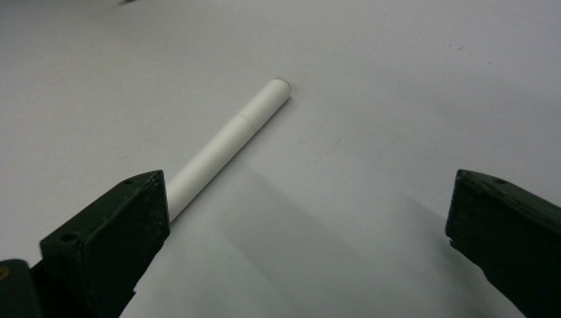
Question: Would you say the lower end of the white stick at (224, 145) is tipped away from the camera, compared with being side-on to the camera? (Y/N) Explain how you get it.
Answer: Ends: lower (159, 213); upper (286, 81)
Axis, upper to lower (right, down, forward): x=-0.63, y=0.72, z=-0.28
Result: N

